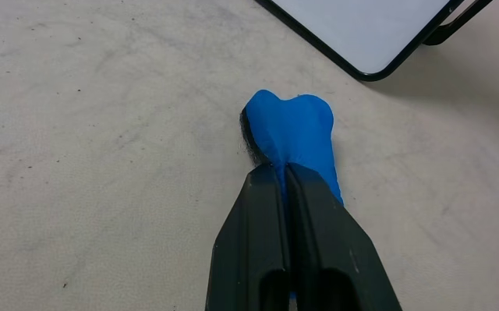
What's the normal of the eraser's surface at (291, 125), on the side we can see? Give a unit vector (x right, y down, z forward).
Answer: (0.22, -0.60, -0.77)
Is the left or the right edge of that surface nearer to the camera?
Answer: left
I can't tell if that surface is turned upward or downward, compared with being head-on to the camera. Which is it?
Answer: up
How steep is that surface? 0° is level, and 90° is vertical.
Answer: 9°
